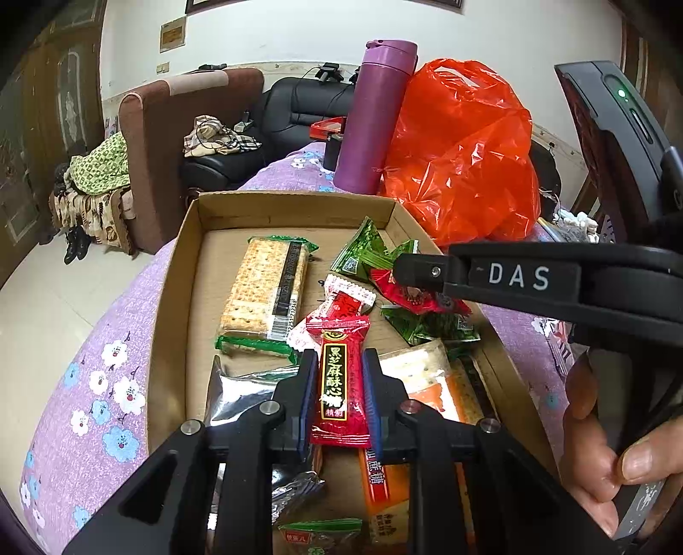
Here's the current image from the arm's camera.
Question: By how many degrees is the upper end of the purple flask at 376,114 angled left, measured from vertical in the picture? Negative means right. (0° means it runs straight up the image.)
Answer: -17

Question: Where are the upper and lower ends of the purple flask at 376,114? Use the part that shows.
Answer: 399,38 and 352,192

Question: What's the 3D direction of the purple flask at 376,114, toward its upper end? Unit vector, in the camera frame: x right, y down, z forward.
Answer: (0.24, -0.78, -0.58)

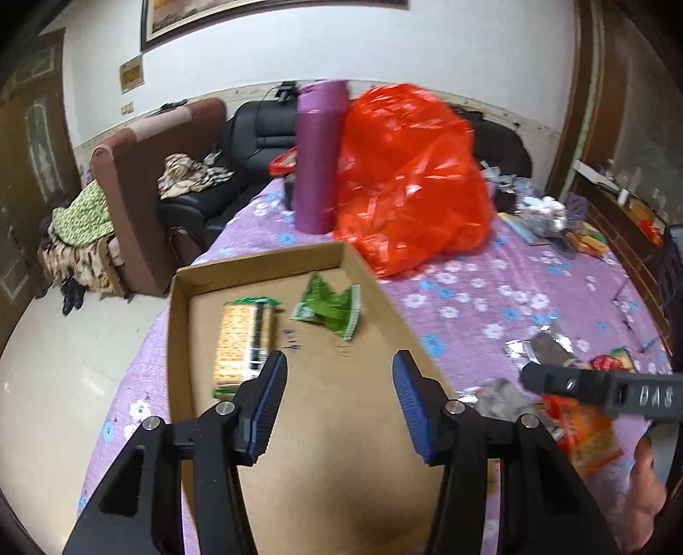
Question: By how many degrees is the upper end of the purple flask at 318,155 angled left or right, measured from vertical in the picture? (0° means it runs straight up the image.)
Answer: right by 5°

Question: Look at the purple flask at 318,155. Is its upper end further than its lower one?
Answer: nope

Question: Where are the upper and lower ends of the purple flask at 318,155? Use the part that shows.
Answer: 326,78 and 312,233

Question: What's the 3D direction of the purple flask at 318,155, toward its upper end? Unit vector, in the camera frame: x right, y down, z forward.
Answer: (0.11, -0.83, -0.55)

